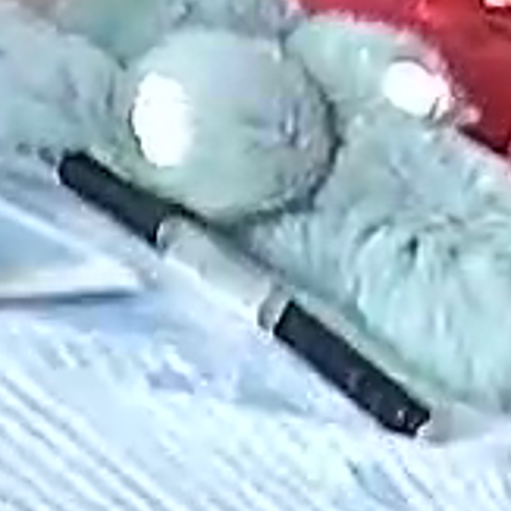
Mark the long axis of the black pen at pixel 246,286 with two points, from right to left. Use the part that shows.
424,432 and 58,153
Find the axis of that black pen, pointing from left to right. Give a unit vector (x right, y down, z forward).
(0.64, 0.46, -0.61)
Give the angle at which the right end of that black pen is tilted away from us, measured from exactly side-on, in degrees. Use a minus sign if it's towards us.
-38
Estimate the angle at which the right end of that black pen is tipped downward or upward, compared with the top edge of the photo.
down by 37°
